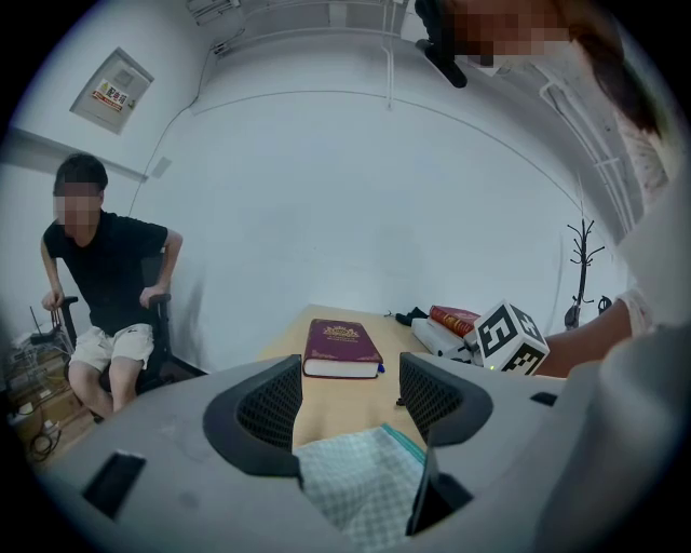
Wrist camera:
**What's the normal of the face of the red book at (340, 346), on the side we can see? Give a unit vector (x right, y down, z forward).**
(0.15, -0.99, -0.08)

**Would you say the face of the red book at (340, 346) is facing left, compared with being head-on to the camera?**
Nope

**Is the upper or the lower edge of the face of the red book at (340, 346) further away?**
Upper

